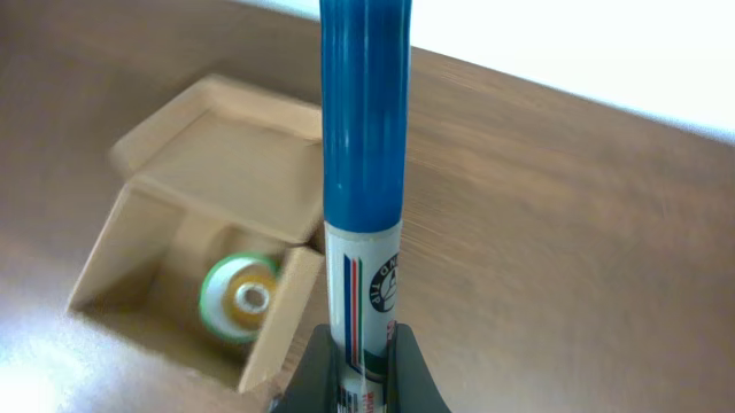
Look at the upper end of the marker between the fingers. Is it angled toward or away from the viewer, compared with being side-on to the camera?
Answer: toward the viewer
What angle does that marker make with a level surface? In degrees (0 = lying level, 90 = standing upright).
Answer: 32°
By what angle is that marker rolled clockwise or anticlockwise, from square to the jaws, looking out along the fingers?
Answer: 1° clockwise
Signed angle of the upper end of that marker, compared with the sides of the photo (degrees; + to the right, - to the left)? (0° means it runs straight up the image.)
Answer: 1
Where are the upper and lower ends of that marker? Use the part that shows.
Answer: (367, 0) and (360, 412)
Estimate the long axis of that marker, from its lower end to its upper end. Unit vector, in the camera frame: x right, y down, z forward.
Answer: x=0.02, y=-0.95, z=-0.32
